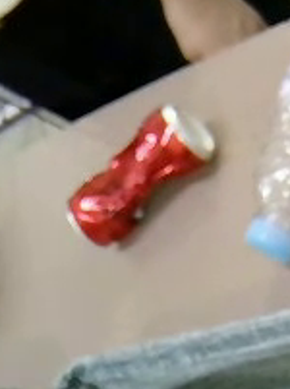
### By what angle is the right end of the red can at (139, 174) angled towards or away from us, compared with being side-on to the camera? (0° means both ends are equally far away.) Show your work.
Ends: right (196, 117); left (81, 232)
Axis, left to right (right, down, forward): [0.66, -0.64, -0.40]
Result: towards by 23 degrees

